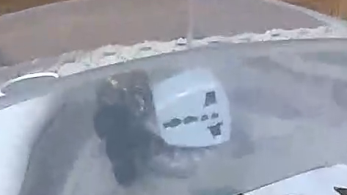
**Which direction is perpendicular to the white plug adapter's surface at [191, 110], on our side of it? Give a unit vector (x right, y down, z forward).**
[0.54, 0.35, -0.76]

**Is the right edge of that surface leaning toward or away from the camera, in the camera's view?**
away from the camera

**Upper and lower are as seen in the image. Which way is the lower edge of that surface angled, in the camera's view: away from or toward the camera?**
away from the camera

